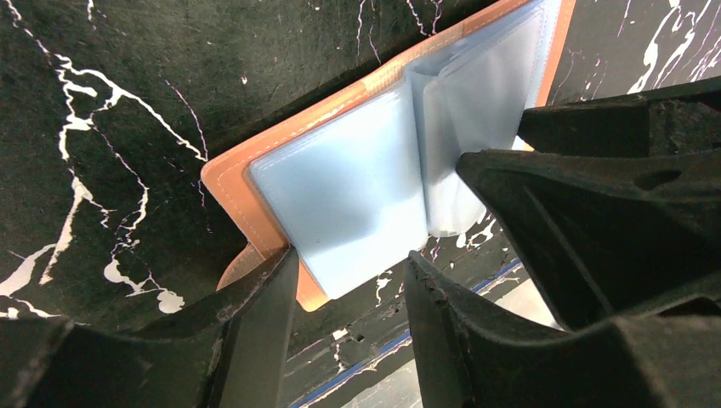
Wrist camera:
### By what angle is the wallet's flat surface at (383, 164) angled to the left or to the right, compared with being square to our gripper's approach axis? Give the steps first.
Normal (right, down, forward): (0.49, 0.56, -0.66)
Fingers: (-0.01, -0.76, 0.65)
Result: 29° to the right

